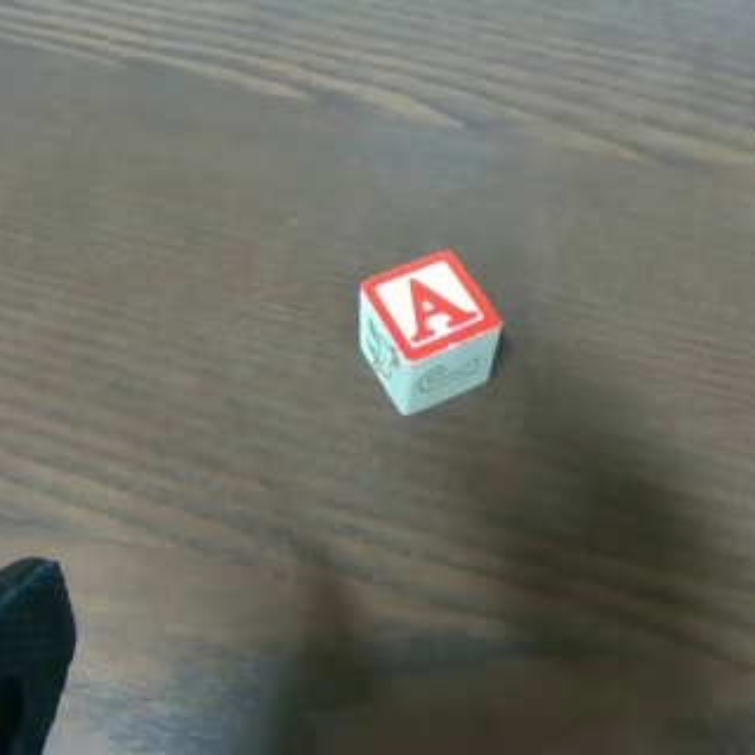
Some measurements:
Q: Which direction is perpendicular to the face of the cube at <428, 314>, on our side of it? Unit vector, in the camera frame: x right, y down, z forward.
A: (0.03, -0.49, -0.87)
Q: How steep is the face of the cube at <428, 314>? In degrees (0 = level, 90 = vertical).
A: 1 degree
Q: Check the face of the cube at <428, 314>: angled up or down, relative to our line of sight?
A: up
